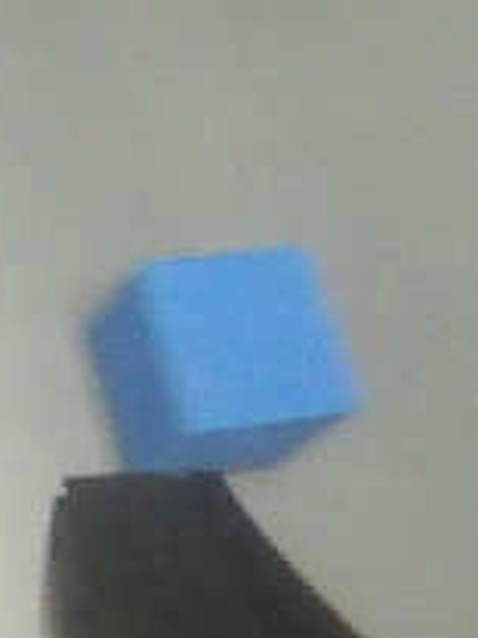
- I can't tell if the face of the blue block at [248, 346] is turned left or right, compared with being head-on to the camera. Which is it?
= right
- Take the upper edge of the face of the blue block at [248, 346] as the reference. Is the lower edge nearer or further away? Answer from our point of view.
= nearer
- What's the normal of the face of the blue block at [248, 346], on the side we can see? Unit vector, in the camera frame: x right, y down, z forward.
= [0.36, -0.37, -0.86]
